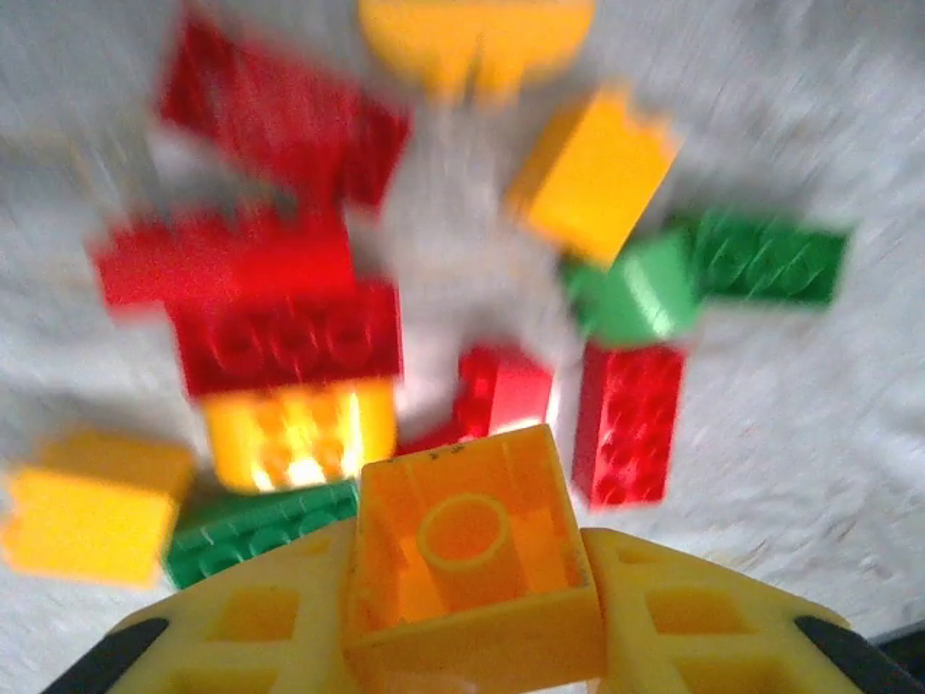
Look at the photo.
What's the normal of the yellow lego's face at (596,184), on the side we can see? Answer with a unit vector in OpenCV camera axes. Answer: (0.22, 0.27, -0.94)
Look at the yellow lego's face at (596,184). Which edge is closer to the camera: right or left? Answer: the left edge
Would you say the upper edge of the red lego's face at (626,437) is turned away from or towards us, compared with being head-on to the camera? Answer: towards us
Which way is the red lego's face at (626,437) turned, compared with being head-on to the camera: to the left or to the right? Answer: to the right
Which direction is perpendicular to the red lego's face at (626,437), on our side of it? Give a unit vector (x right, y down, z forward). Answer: (0.15, 0.28, -0.95)
